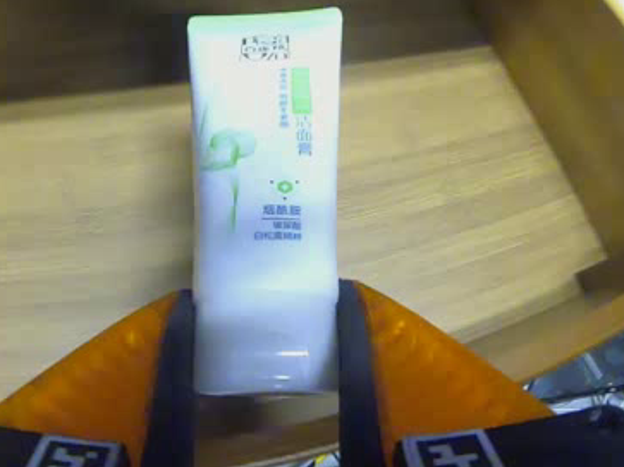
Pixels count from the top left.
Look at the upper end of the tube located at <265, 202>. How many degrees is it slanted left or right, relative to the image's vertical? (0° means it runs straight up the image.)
0 deg.
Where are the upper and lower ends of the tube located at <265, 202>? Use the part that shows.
<266, 6> and <265, 395>
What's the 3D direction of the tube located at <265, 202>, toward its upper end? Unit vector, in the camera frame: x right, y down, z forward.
[-0.01, -1.00, 0.00]
